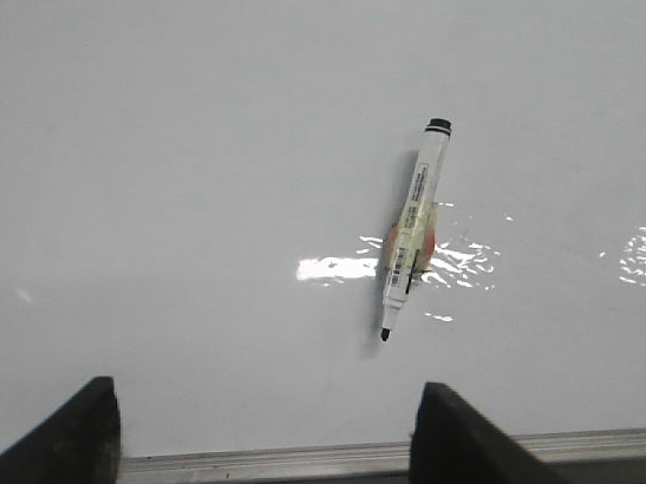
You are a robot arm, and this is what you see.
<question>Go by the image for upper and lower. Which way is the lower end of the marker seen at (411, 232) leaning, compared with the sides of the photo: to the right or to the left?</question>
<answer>to the left</answer>
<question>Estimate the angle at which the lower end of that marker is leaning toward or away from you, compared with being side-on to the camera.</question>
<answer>toward me by 6°</answer>
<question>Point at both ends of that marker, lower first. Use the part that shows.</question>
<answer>(384, 340) and (440, 118)</answer>
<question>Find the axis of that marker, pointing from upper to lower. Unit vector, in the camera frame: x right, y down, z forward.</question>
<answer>x=-0.24, y=0.97, z=-0.06</answer>
